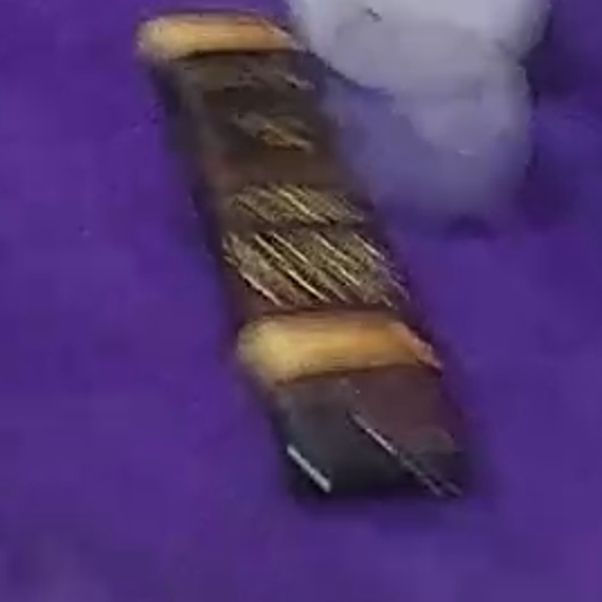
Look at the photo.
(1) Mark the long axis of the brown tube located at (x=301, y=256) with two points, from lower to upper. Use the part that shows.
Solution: (x=388, y=518) and (x=198, y=0)
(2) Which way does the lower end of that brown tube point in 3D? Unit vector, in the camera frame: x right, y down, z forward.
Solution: [0.27, 0.79, -0.56]
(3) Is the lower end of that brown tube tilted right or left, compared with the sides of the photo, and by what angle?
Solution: 20° right
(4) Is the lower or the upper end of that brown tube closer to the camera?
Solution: the lower end
